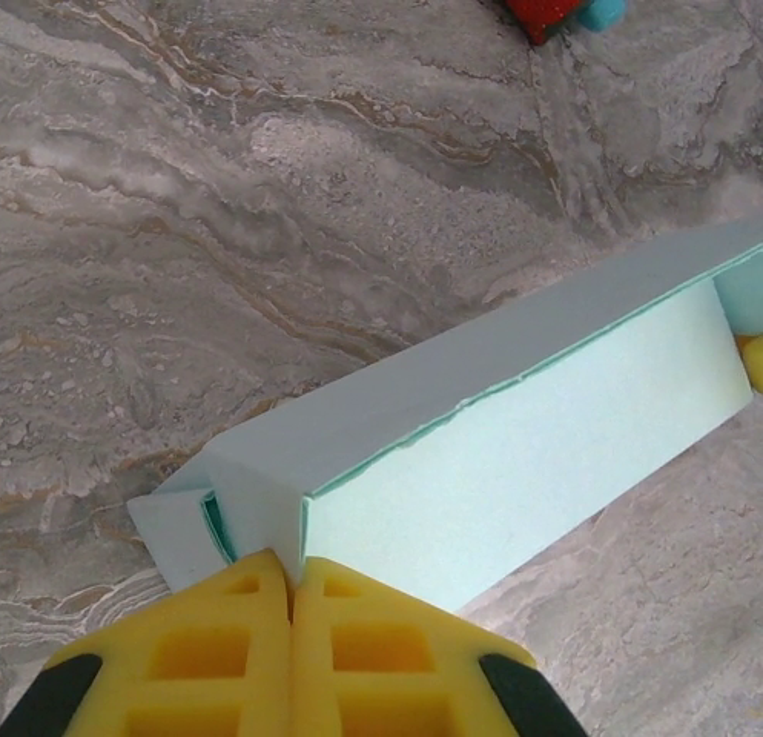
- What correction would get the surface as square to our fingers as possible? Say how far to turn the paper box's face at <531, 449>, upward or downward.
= Turn it downward by 27 degrees.
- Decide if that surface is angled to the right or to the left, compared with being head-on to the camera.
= To the right.
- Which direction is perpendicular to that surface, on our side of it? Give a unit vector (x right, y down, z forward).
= x=0.55, y=-0.03, z=-0.84
